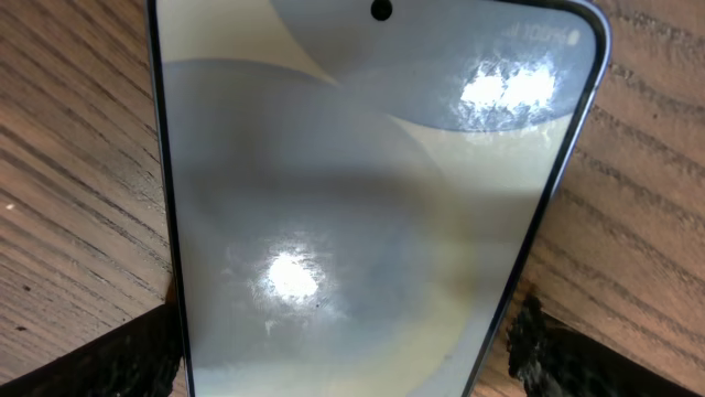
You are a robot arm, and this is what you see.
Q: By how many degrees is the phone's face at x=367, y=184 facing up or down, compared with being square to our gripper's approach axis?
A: 0°.
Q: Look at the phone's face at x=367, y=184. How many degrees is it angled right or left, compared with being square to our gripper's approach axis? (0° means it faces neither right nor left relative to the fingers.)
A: Left by 1°.
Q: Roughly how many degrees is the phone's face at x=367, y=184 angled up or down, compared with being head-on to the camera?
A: Down by 24°.
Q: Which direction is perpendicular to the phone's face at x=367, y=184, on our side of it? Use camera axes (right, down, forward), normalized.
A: x=-0.01, y=0.44, z=-0.90
